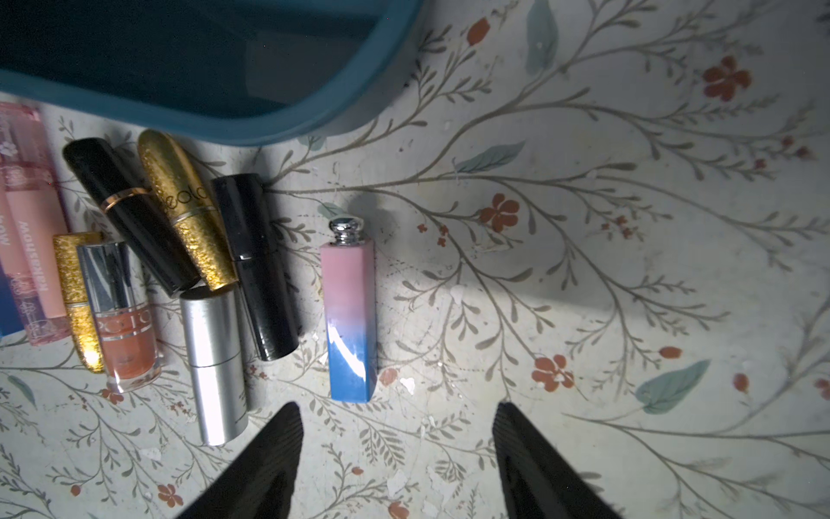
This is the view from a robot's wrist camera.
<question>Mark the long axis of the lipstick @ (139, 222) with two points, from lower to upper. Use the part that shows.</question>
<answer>(189, 288) and (79, 139)</answer>
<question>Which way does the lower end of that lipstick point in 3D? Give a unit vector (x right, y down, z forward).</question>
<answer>x=0.58, y=0.81, z=0.11</answer>
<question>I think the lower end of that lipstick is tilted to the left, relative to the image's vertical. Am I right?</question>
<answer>No</answer>
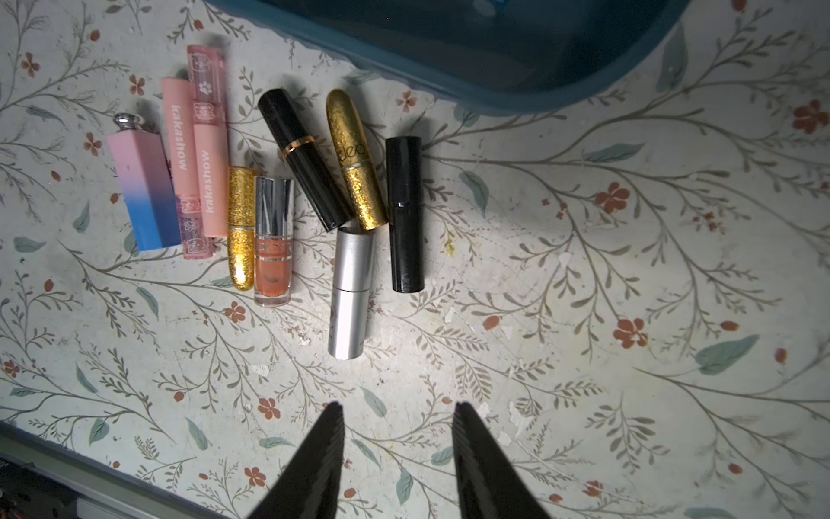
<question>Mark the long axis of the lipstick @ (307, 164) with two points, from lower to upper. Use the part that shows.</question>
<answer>(341, 225) and (266, 91)</answer>
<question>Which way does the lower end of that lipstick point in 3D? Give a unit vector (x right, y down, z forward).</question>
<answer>x=0.49, y=0.86, z=0.13</answer>
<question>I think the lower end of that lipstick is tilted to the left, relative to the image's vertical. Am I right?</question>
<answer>No</answer>
